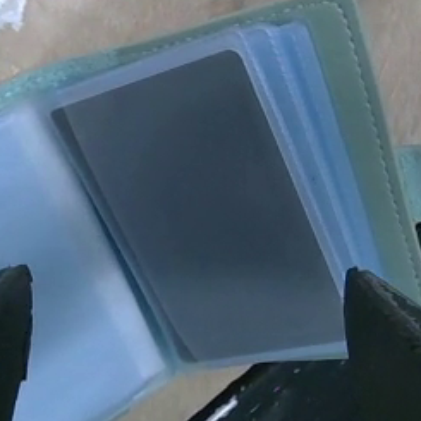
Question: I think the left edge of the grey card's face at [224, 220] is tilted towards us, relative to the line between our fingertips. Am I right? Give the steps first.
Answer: Normal (right, down, forward): [-0.26, 0.51, -0.82]
Line between the fingertips: [1.00, 0.00, 0.00]
Result: no

